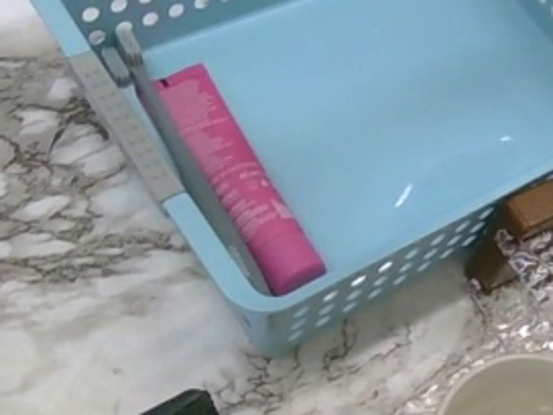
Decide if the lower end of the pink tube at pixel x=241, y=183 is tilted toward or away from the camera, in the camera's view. toward
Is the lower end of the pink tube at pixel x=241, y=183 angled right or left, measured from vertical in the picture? right
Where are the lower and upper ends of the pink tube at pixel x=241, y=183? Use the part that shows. x=301, y=285 and x=176, y=72
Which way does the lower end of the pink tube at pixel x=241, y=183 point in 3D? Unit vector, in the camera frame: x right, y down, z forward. (0.41, 0.71, -0.57)
